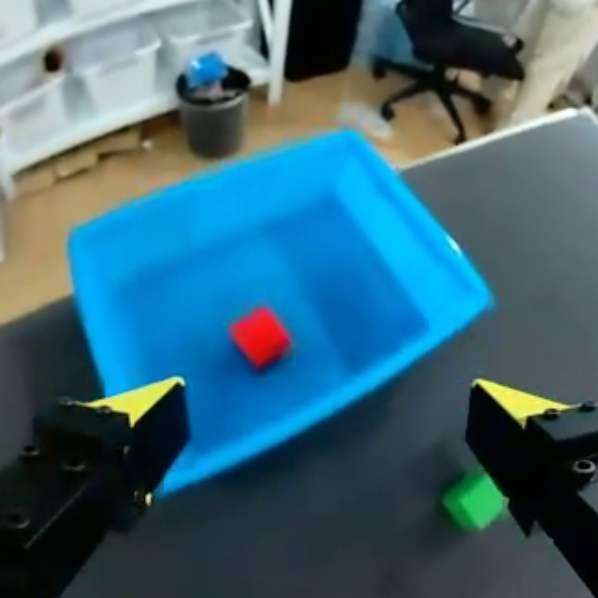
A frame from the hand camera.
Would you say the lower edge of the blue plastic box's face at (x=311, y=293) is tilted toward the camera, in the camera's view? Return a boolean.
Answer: true
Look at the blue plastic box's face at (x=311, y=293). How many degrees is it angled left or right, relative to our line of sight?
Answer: right by 8°
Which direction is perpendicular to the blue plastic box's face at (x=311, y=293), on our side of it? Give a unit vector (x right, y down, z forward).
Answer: x=0.11, y=-0.38, z=-0.92
